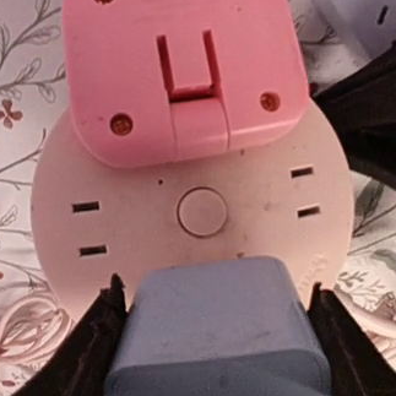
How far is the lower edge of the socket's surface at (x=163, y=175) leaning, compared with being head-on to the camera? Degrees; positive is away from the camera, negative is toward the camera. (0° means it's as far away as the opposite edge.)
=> 5
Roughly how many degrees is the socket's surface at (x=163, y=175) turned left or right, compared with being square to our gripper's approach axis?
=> 13 deg right
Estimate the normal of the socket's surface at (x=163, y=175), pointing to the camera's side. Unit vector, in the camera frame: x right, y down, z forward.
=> (0.15, 0.13, -0.98)
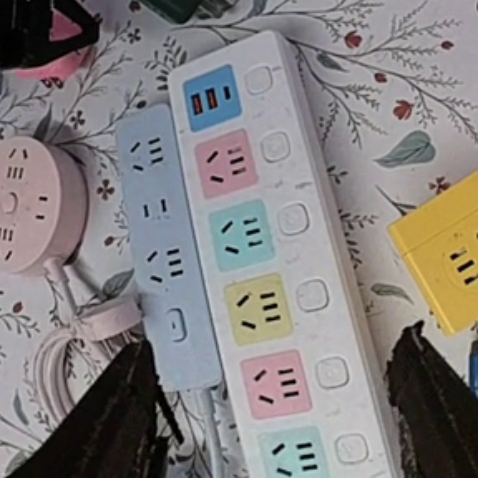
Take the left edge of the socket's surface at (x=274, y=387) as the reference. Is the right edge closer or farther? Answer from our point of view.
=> closer
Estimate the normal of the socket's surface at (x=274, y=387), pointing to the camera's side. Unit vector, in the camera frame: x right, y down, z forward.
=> (-0.42, -0.08, -0.91)
